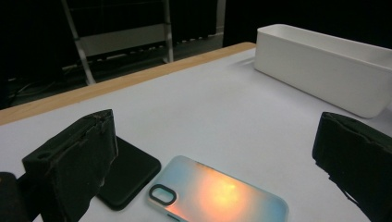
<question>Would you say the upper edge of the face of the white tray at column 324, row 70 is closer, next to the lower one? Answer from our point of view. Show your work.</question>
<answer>Normal (right, down, forward): (-0.81, 0.41, -0.43)
Result: Yep</answer>
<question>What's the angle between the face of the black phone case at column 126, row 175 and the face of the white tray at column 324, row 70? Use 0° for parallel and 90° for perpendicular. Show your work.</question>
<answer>Normal (right, down, forward): (0.01, -0.80, -0.61)
Other normal: (-0.81, 0.41, -0.43)
Result: 86 degrees</answer>
